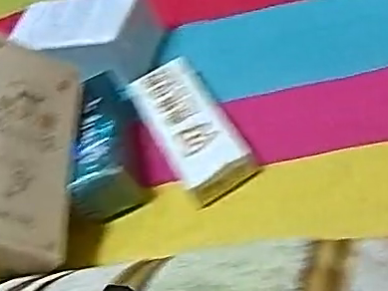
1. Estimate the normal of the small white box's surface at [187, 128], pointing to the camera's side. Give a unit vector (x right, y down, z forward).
[-0.36, -0.57, -0.74]
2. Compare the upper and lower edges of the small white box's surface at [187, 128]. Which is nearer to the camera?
Lower.
